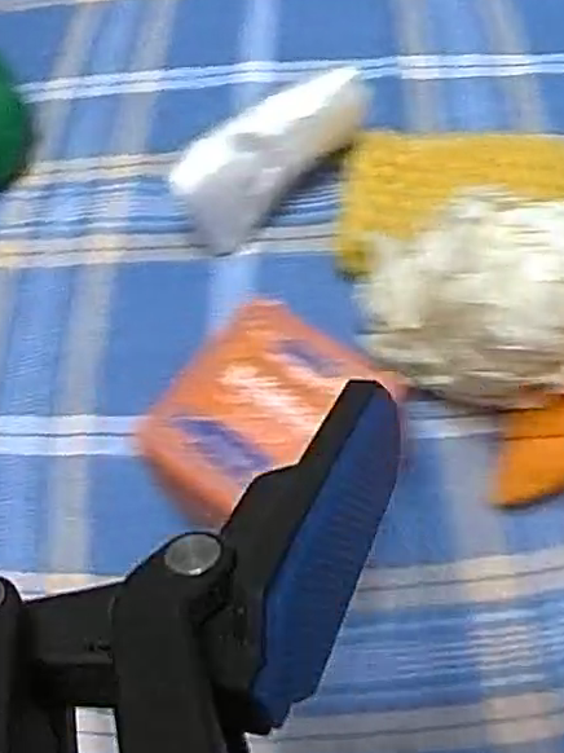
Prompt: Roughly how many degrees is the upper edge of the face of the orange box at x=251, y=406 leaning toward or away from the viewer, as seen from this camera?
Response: Away by 25°

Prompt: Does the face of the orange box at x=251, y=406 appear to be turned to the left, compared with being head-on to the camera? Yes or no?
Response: Yes

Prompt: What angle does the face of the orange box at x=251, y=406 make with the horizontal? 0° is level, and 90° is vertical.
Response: 2°

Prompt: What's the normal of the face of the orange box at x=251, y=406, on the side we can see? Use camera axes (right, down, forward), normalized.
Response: x=-0.16, y=-0.45, z=-0.88

